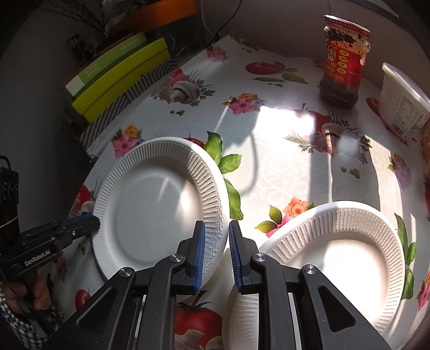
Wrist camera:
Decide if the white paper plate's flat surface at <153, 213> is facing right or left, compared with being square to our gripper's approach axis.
Left

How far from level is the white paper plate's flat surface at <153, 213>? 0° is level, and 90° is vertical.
6°

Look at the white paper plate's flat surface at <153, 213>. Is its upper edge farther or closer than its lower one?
Farther

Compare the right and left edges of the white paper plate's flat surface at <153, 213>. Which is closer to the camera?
Right

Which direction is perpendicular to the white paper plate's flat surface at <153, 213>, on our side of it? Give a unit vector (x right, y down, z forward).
x=-0.29, y=-0.41, z=-0.87

